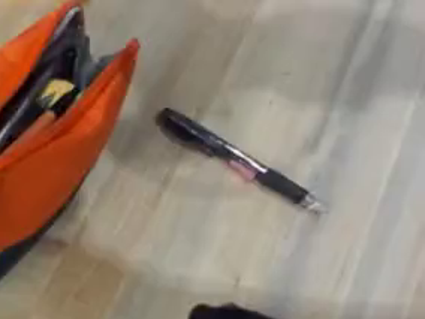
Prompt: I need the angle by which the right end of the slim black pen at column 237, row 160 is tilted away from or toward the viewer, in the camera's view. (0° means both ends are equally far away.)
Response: 0 deg

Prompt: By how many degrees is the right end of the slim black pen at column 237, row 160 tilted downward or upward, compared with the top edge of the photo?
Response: downward by 30 deg

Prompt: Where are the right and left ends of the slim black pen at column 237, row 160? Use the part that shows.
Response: column 324, row 210 and column 158, row 114

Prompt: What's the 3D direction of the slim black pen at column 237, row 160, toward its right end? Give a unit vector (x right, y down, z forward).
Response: [0.83, 0.55, -0.03]

